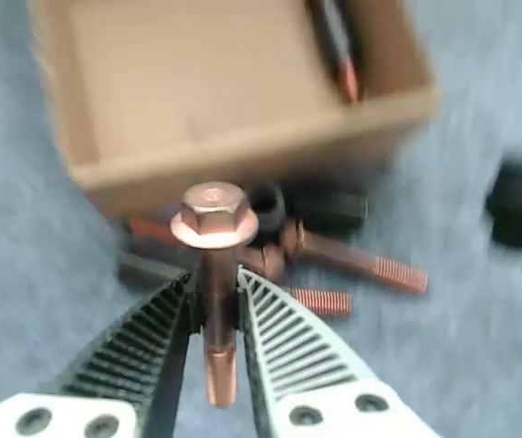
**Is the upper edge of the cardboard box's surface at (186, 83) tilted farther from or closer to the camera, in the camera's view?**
farther

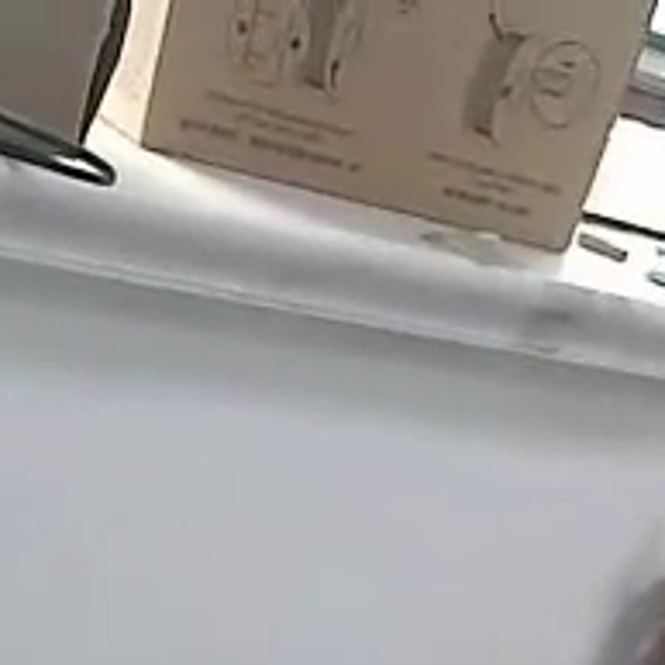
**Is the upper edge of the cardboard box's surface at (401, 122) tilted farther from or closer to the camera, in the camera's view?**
closer

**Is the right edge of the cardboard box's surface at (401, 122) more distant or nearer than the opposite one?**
more distant

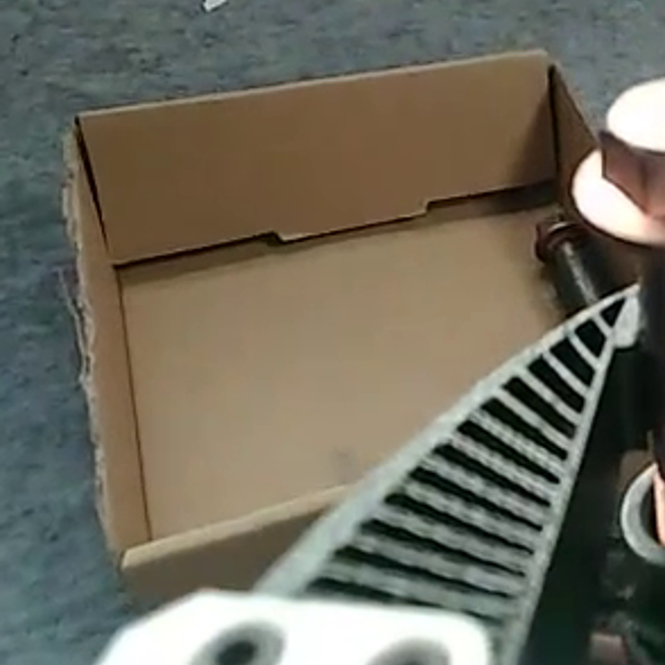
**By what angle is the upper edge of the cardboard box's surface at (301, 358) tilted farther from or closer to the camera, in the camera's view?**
38° farther

